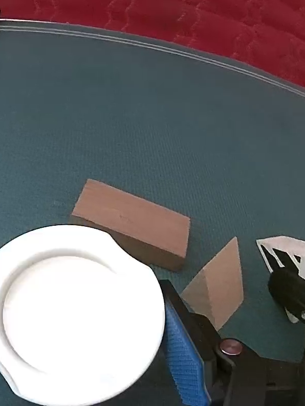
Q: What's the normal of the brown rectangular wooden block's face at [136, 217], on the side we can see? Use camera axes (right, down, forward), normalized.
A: x=0.31, y=-0.61, z=-0.72
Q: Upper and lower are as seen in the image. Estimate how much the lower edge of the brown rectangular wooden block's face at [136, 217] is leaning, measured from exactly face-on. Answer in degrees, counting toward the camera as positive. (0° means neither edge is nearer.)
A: 37
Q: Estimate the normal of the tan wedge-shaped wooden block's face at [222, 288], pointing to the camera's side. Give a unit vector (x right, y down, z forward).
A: x=0.74, y=0.00, z=-0.68
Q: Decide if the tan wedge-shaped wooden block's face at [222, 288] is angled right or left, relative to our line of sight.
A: Right.
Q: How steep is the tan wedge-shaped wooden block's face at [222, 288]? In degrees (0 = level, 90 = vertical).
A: 44°.
